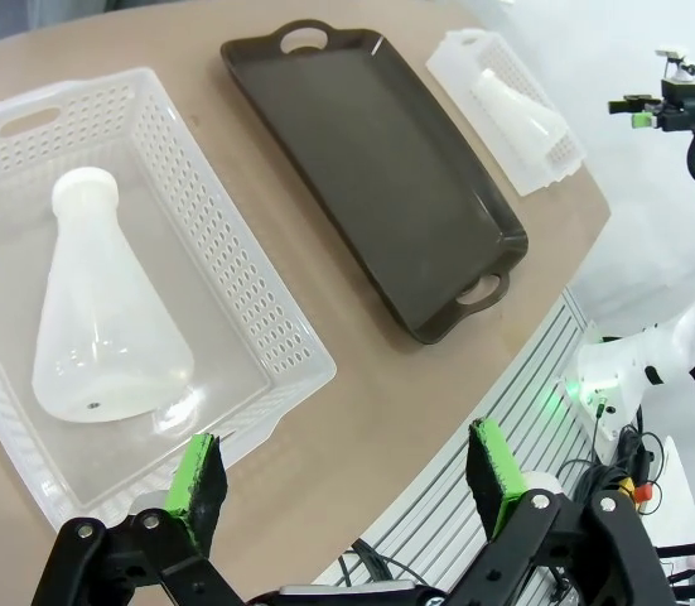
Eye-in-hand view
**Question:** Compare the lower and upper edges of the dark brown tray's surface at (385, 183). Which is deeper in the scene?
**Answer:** upper

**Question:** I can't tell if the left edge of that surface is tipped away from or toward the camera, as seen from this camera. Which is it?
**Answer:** toward

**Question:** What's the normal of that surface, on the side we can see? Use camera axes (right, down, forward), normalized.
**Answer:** (0.51, -0.31, -0.80)

